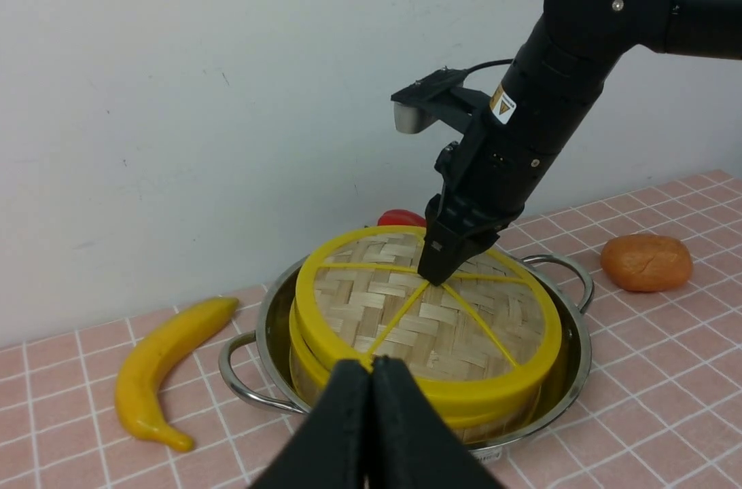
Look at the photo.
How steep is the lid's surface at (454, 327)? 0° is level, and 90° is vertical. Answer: 6 degrees.
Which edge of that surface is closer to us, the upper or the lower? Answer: The lower edge.
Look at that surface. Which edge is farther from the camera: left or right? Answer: The right edge.
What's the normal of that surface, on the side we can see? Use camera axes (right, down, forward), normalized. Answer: [0.09, -0.79, -0.61]
